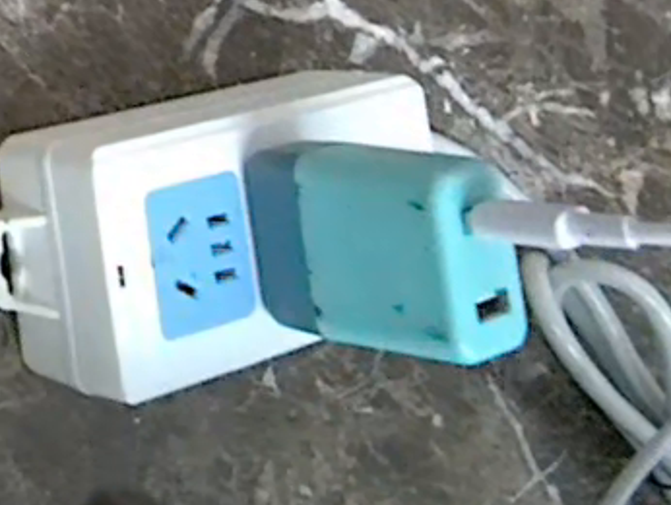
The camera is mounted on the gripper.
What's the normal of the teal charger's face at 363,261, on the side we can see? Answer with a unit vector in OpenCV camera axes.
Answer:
[-0.53, 0.22, -0.82]
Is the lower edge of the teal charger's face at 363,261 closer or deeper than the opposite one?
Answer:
deeper
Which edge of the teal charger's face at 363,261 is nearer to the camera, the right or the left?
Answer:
the right edge
